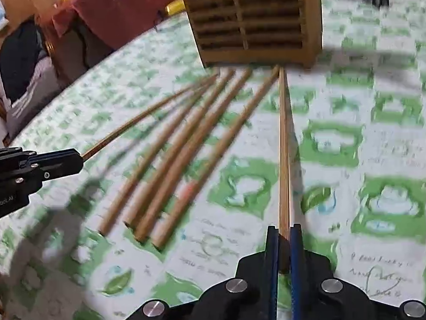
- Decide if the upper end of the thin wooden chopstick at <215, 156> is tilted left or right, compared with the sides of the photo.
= Right
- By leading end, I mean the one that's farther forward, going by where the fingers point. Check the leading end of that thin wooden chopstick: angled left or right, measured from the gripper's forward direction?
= Right
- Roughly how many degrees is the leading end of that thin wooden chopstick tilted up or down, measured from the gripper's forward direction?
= Up by 36°
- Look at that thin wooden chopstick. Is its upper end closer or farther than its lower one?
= Farther
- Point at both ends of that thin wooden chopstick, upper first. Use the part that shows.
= <280, 69> and <156, 247>
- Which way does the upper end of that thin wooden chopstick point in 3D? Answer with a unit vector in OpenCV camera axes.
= x=0.50, y=-0.71, z=0.50
